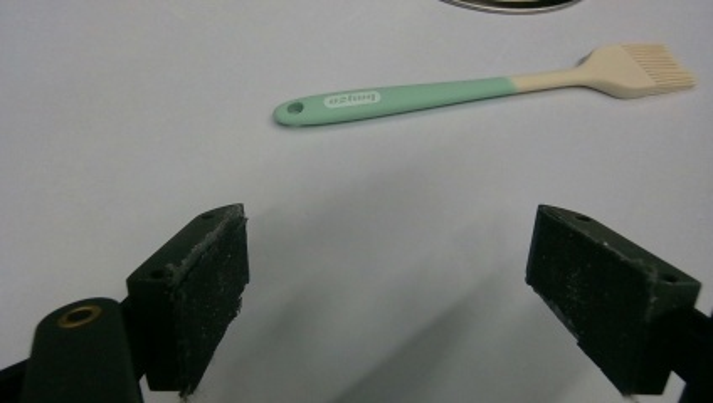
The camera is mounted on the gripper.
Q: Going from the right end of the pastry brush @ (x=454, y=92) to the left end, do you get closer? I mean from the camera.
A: Yes.
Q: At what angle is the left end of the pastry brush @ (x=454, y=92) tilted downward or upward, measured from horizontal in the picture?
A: 8 degrees downward.
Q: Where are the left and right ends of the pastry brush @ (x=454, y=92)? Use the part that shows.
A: (x=273, y=117) and (x=698, y=58)
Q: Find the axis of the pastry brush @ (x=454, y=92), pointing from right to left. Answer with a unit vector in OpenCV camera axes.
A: x=-0.98, y=0.17, z=-0.13
